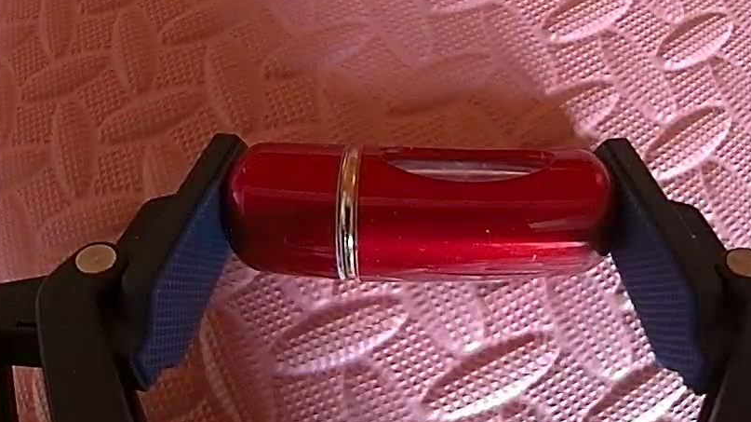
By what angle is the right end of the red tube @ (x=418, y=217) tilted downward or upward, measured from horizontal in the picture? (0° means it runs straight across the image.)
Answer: 1° down
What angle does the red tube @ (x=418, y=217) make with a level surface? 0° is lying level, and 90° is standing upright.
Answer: 1°
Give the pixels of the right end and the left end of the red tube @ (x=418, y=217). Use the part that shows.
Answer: (x=611, y=212) and (x=225, y=204)
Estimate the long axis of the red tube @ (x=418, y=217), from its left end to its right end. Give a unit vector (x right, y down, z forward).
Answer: x=1.00, y=0.04, z=-0.04
